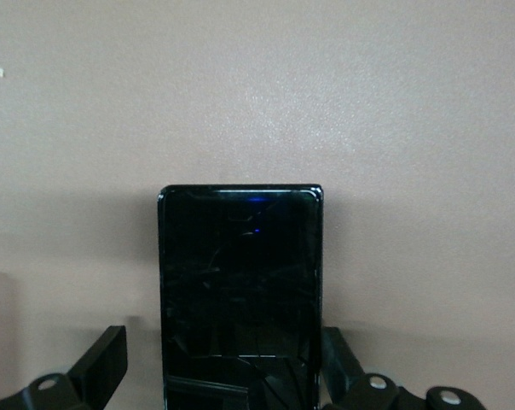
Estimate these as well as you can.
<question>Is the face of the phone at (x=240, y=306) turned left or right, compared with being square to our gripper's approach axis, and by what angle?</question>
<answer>Left by 2°</answer>
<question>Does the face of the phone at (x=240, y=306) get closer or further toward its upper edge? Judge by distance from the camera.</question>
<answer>Closer</answer>
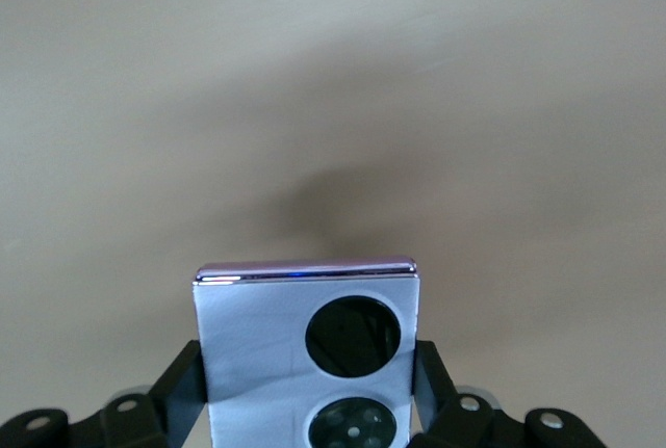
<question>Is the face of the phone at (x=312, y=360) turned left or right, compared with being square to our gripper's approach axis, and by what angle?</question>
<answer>Right by 1°</answer>
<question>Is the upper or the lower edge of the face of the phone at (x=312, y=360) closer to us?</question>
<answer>Upper</answer>
